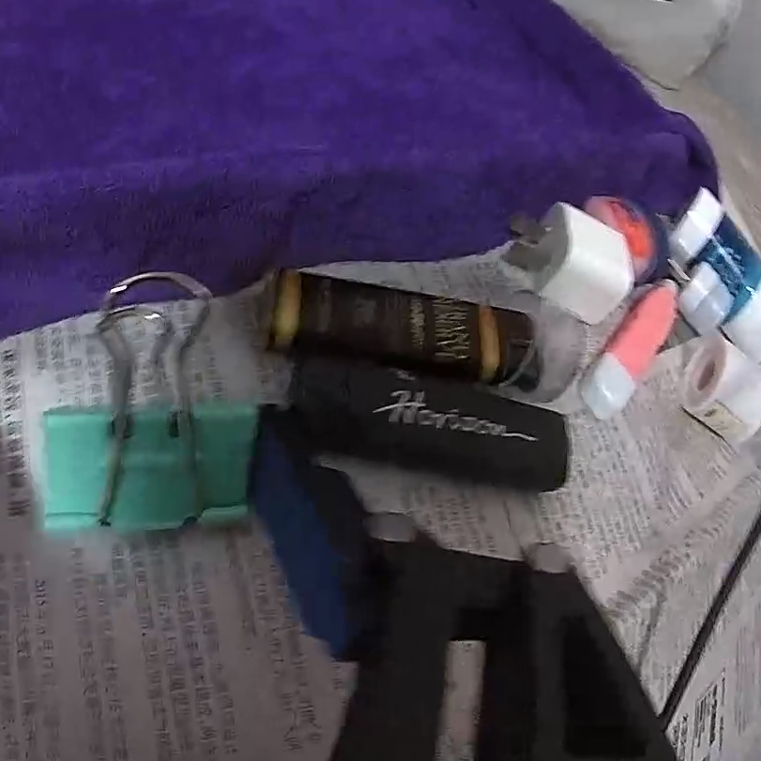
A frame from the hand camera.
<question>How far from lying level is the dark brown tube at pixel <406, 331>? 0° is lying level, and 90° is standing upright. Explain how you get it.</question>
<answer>Ends: right <540, 358>; left <269, 303>
Axis, left to right (right, down, forward): [0.94, 0.19, 0.29]
Up: [0.40, -0.43, -0.81]
Result: 4°</answer>
